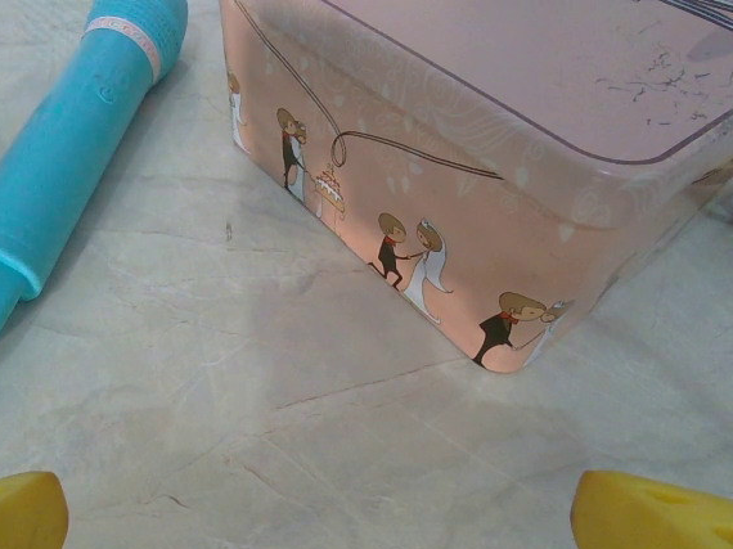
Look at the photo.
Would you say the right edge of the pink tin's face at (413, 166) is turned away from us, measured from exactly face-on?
nope
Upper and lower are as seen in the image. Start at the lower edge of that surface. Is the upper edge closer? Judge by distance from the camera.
yep
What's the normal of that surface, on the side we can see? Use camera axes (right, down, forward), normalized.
(-0.75, 0.46, -0.48)
